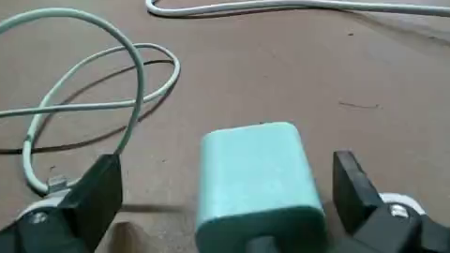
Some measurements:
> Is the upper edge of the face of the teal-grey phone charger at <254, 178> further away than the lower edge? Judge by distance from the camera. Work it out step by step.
Normal (right, down, forward): (-0.12, -0.76, -0.64)
Result: Yes.
